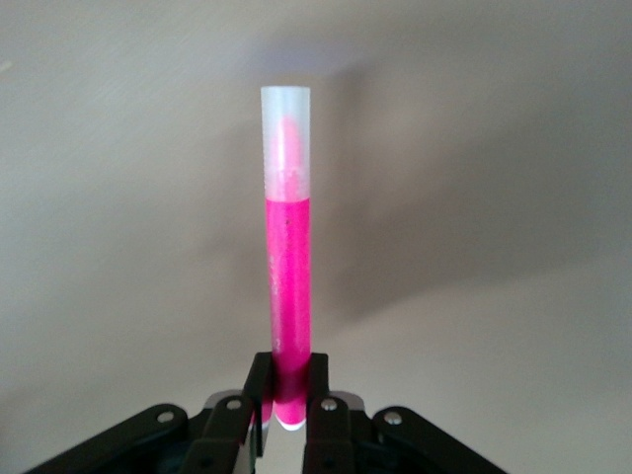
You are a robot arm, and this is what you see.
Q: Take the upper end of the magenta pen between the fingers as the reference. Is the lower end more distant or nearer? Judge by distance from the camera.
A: more distant
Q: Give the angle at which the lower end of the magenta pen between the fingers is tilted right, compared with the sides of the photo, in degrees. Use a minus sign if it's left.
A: 2
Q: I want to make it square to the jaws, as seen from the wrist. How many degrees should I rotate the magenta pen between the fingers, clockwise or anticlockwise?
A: 0°
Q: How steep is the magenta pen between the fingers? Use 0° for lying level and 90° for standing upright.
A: 10°
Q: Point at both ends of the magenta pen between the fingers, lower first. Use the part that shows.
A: (293, 429) and (283, 87)
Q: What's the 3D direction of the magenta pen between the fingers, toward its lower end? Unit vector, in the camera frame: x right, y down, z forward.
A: x=0.01, y=0.97, z=0.26
